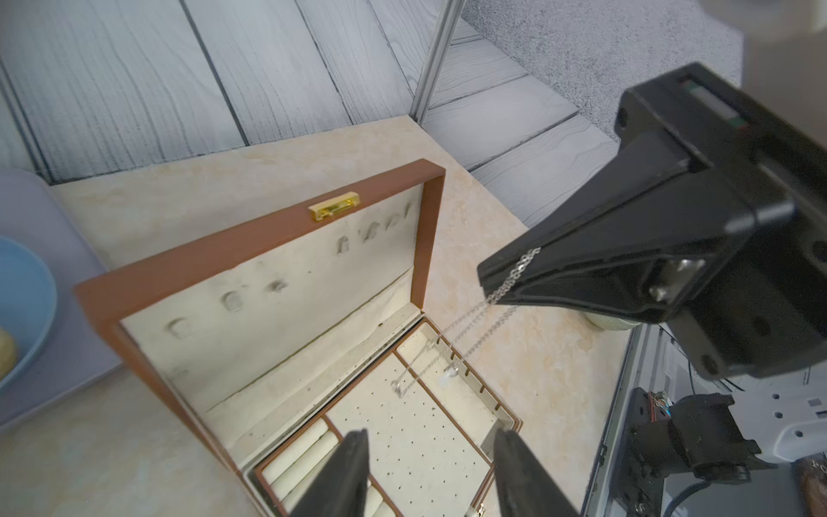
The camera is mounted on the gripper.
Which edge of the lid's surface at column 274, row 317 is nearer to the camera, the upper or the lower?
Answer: The upper edge.
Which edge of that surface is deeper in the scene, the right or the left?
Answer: The right edge.
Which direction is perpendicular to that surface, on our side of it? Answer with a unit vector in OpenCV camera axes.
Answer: x=0.73, y=0.52, z=-0.44
